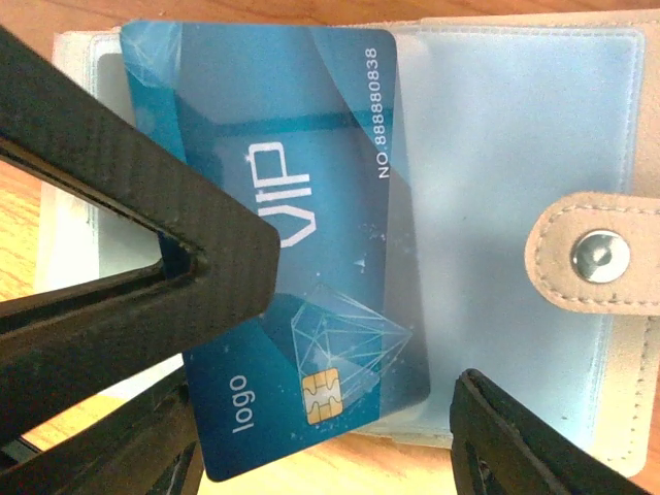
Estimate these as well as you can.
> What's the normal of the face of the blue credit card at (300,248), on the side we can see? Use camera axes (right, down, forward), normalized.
(0.45, 0.09, -0.89)
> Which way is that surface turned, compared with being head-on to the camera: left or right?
Right.
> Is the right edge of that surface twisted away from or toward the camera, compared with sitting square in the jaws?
Away.
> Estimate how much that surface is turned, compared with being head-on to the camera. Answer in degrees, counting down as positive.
6
